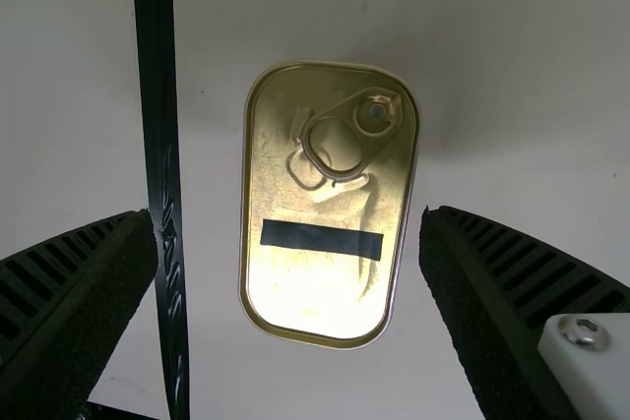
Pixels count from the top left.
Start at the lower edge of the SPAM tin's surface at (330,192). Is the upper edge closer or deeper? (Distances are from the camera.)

closer

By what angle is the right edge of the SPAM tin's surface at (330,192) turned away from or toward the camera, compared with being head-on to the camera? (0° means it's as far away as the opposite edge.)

8° toward

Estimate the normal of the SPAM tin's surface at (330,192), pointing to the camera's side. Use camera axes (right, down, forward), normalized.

[-0.17, 0.32, -0.93]

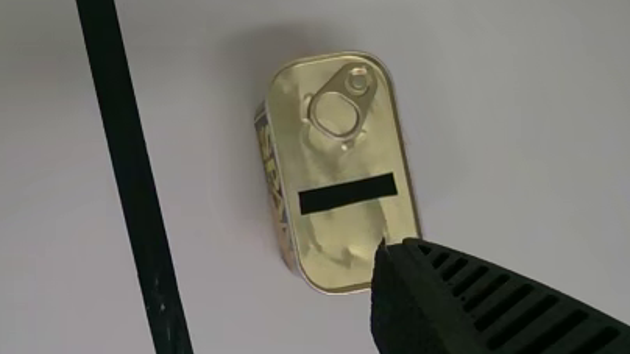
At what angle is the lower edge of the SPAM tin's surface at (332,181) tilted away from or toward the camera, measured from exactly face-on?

5° toward

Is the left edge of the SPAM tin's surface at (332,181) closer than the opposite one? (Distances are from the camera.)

yes

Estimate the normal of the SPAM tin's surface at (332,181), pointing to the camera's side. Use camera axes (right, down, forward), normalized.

[0.24, -0.10, -0.97]

